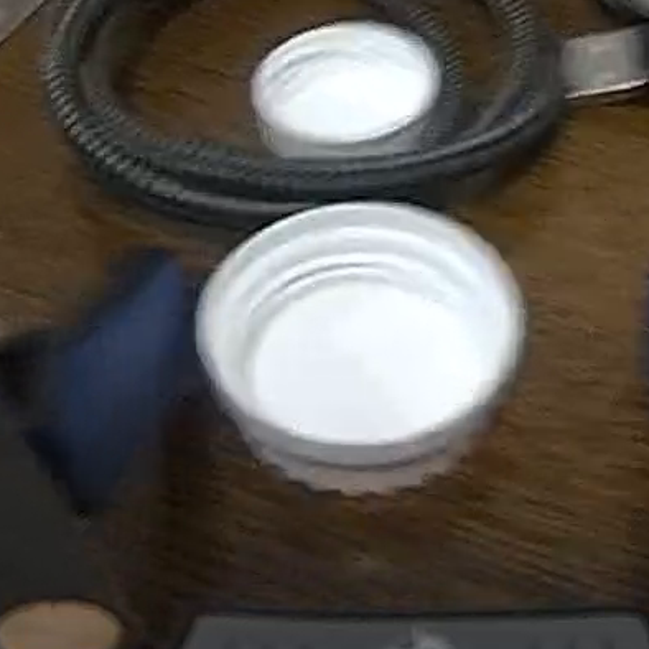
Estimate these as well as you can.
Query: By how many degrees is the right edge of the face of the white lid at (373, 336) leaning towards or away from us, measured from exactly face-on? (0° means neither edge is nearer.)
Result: 5° towards.
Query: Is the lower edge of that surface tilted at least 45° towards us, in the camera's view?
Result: No.
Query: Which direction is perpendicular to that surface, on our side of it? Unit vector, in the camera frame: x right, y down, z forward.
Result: (-0.10, -0.57, -0.82)
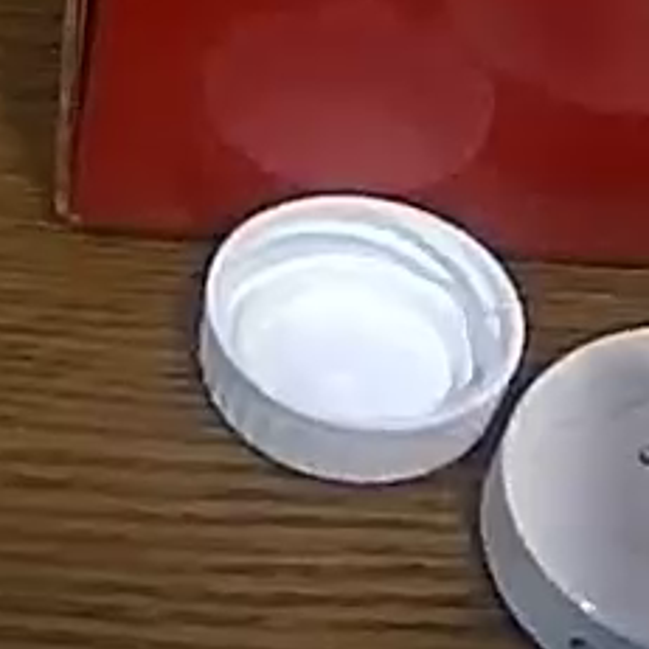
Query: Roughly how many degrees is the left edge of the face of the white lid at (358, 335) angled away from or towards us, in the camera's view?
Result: 12° towards.
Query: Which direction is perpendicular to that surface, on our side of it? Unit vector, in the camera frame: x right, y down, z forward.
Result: (0.16, -0.62, -0.77)
